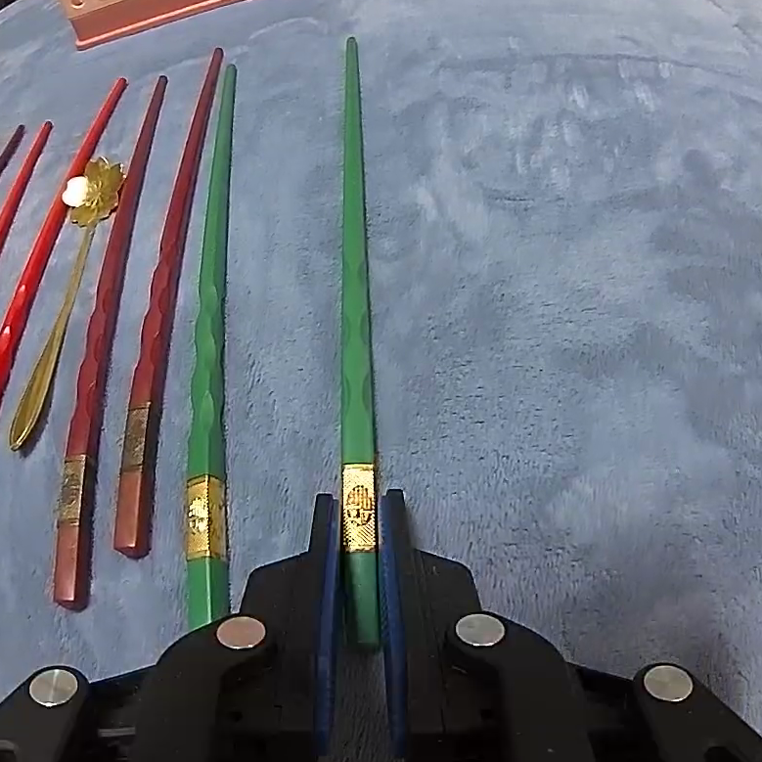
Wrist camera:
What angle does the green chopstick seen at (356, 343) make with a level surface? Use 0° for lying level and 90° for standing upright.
1 degree.

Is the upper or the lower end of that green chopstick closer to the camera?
Lower.

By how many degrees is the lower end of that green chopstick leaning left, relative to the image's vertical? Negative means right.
-1

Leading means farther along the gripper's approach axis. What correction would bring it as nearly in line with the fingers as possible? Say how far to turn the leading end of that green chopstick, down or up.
Turn it 41 degrees down.

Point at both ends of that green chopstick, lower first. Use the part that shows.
(362, 650) and (351, 37)

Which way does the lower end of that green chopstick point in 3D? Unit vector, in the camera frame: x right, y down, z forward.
x=0.04, y=0.84, z=-0.54

